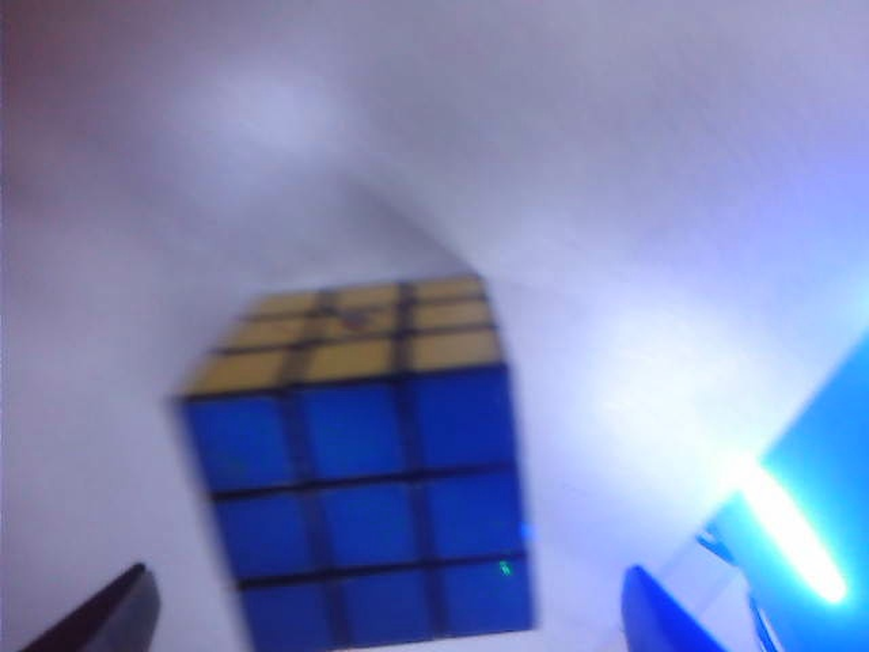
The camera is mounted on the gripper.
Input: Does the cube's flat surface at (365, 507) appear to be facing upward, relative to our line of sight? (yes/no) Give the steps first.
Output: Normal (right, down, forward): x=0.01, y=0.34, z=-0.94
Result: No.
